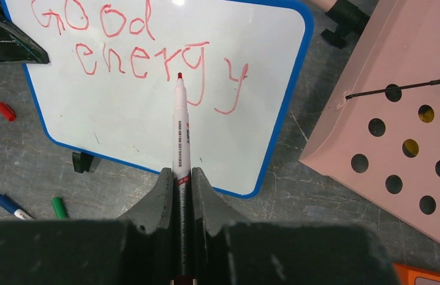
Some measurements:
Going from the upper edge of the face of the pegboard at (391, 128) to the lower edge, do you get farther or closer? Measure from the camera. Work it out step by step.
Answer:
Normal (right, down, forward): x=0.24, y=-0.07, z=-0.97
Result: Closer
